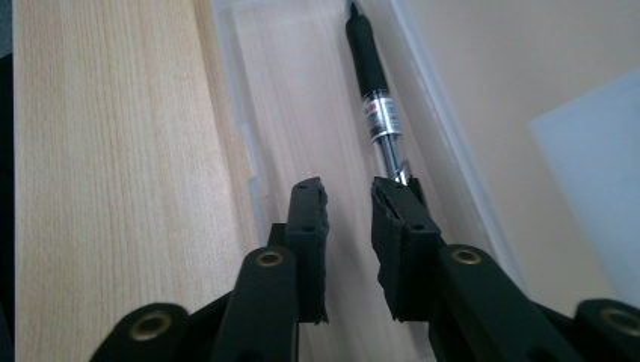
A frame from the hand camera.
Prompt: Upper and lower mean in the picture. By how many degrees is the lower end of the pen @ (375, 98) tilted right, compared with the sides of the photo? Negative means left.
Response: 15

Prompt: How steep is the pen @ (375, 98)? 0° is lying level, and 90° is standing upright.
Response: 5 deg

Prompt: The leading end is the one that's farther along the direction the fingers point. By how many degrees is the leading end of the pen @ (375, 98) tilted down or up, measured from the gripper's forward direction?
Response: up by 60 deg

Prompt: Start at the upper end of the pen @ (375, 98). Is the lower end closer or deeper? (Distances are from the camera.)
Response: closer

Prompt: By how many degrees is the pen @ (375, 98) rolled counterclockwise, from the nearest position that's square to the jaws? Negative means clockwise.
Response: 14

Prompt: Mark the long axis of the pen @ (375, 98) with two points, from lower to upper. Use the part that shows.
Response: (398, 185) and (350, 2)

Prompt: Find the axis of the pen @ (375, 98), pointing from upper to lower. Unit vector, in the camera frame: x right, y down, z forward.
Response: (0.20, 0.96, -0.21)

